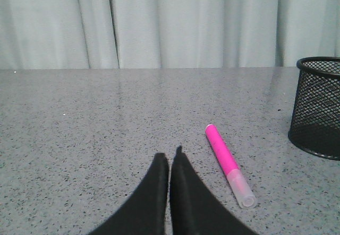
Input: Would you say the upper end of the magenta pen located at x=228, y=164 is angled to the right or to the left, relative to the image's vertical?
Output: Left
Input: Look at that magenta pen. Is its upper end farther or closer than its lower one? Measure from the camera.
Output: Farther
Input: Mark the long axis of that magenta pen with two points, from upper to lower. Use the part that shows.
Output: x=208, y=124 and x=250, y=208
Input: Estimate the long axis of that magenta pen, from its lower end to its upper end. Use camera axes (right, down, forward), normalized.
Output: (-0.11, -0.46, 0.88)
